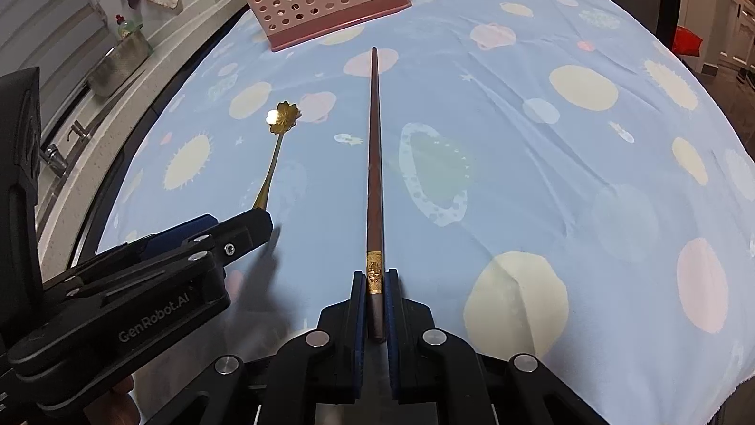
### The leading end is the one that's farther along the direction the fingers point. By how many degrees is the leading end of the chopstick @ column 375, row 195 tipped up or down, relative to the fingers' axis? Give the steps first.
Ends: upper column 374, row 47; lower column 376, row 343
Axis, lower to upper (right, down, forward): x=-0.01, y=-0.83, z=0.56
Fingers: x=0.00, y=-0.27, z=0.96
Result: Up by 40°

